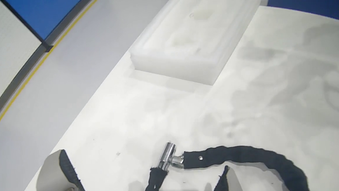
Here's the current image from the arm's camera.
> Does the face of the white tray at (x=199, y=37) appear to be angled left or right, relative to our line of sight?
left
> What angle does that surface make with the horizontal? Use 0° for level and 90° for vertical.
1 degree
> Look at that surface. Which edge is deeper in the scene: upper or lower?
upper
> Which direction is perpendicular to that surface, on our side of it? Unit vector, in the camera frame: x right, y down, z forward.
[-0.23, -0.66, -0.72]
